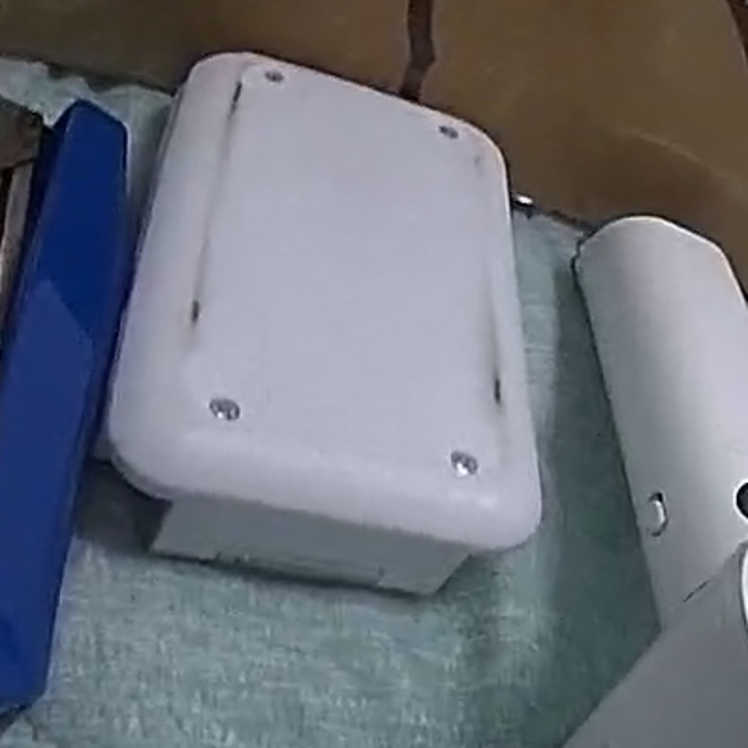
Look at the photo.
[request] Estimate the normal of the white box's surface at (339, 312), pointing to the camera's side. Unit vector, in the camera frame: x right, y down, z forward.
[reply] x=0.38, y=-0.64, z=-0.67
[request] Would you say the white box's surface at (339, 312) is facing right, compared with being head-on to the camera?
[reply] Yes
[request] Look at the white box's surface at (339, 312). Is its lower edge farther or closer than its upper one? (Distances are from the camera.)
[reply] Closer
